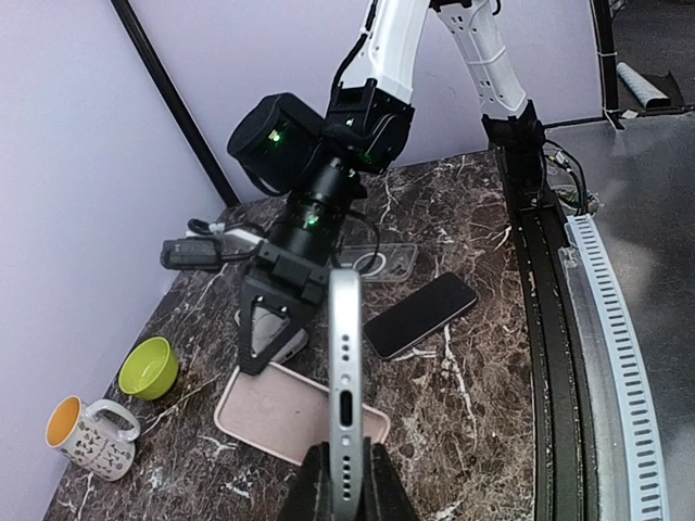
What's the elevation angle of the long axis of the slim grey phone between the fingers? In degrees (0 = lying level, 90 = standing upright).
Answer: 32 degrees
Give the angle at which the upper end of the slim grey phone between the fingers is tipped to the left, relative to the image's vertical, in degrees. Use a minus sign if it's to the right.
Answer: 1
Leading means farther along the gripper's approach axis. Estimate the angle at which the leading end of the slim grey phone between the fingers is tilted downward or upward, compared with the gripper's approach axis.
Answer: 49 degrees upward
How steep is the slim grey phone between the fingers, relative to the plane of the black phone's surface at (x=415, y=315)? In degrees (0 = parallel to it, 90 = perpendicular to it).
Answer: 31 degrees
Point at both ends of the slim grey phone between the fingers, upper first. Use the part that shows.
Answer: (x=345, y=269) and (x=347, y=520)
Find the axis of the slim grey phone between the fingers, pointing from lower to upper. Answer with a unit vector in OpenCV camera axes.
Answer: (-0.01, -0.96, 0.29)
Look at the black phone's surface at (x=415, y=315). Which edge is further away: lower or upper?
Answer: the upper edge
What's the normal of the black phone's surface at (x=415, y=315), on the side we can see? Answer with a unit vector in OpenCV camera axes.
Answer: (-0.38, -0.71, -0.59)
